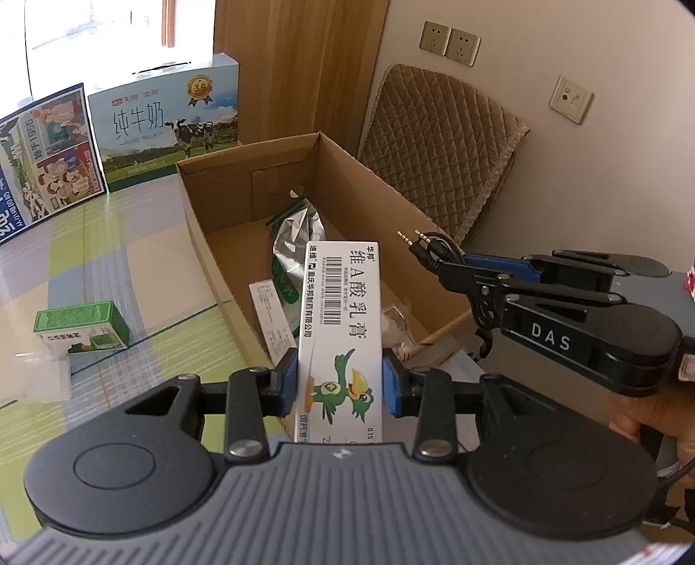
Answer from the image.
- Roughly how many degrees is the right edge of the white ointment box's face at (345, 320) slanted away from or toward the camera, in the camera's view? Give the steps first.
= Normal (right, down, forward): x=-0.01, y=-0.46, z=-0.89
Result: Toward by 1°
